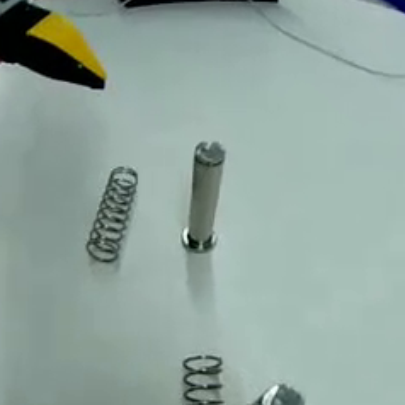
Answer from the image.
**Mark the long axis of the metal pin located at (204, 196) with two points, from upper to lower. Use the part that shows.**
(211, 141) and (197, 251)

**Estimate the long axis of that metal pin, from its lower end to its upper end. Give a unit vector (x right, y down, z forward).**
[0.08, -0.66, -0.75]

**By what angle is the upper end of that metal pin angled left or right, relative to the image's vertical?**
right by 7 degrees

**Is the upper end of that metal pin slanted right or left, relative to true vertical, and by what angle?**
0 degrees

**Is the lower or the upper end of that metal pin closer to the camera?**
upper

